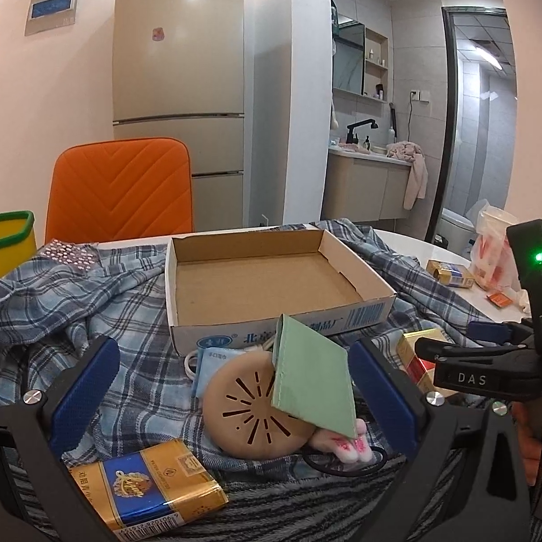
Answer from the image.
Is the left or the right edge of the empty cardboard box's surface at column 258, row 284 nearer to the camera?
Left
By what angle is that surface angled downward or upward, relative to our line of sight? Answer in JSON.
{"direction": "up", "degrees": 55}
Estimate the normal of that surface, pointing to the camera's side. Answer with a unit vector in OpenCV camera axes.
x=0.10, y=-0.84, z=-0.53
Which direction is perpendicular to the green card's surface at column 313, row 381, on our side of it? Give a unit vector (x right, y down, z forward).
x=0.53, y=-0.75, z=-0.40
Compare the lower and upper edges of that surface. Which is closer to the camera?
Lower
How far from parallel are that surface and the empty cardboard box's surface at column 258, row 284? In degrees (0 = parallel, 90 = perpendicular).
26°
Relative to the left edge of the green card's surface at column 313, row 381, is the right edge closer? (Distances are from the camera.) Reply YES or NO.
NO
